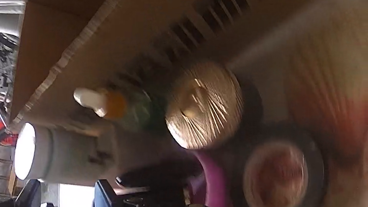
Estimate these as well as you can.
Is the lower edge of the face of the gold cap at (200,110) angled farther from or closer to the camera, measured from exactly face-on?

closer to the camera

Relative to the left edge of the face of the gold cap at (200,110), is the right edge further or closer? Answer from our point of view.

closer

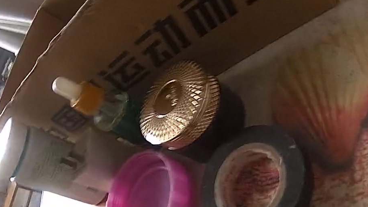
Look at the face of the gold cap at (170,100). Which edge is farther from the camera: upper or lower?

the upper edge

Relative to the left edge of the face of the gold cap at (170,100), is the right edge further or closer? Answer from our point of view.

closer

